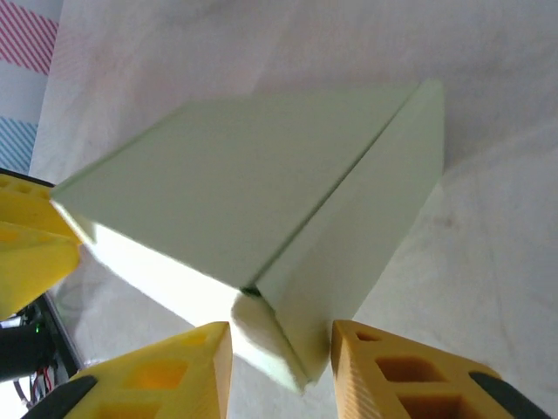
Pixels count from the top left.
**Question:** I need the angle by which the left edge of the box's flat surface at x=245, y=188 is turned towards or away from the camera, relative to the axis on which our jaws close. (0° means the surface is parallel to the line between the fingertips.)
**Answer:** 19° away.

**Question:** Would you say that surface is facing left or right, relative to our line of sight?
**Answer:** Left.

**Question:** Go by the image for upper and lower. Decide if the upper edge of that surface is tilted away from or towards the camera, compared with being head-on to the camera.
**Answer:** Away.

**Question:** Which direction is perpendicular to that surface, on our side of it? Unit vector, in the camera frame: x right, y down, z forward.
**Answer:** [-0.33, -0.74, -0.59]

